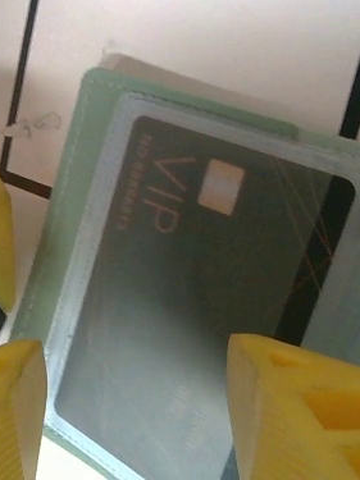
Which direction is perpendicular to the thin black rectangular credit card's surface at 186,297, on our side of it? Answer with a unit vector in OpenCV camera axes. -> (-0.45, 0.11, -0.88)
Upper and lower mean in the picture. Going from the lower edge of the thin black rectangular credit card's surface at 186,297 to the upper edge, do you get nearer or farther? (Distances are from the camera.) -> nearer
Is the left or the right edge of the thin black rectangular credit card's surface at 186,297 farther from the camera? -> left
